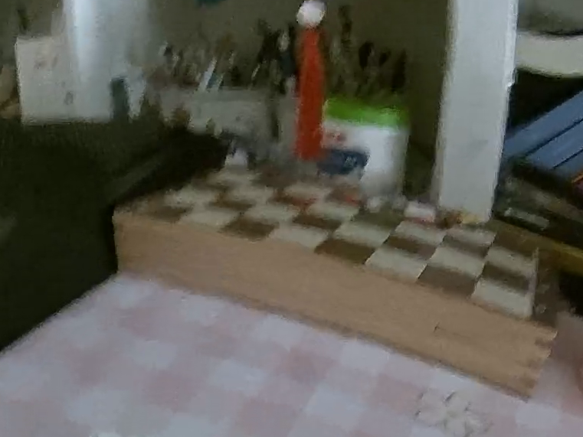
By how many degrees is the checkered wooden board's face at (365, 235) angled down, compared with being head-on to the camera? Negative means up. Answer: -68
